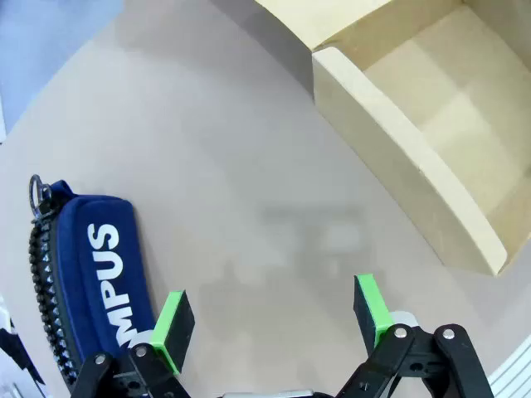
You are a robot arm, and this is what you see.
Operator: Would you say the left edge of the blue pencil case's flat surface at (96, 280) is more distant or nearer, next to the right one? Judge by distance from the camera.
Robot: nearer
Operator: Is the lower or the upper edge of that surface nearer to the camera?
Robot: lower
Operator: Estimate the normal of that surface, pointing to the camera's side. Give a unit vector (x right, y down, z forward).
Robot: [0.93, -0.27, -0.25]
